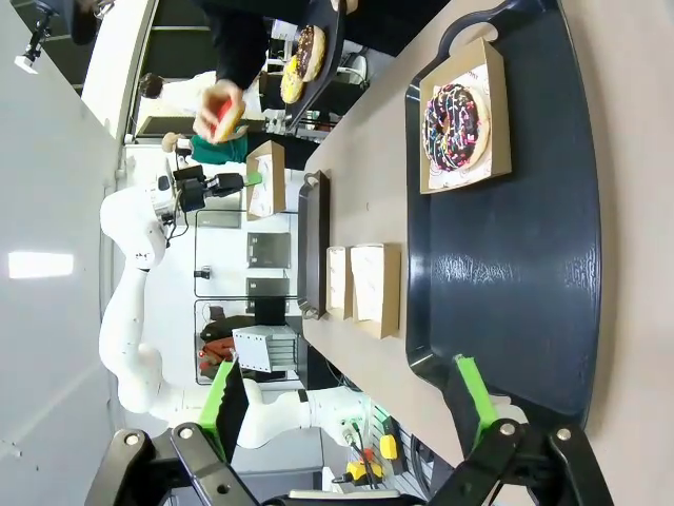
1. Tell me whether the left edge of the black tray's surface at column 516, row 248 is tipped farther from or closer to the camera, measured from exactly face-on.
Farther from the camera
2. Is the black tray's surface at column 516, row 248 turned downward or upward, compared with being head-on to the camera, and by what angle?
2° upward
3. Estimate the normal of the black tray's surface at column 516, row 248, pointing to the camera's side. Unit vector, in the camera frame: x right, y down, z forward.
x=-0.96, y=-0.02, z=-0.30
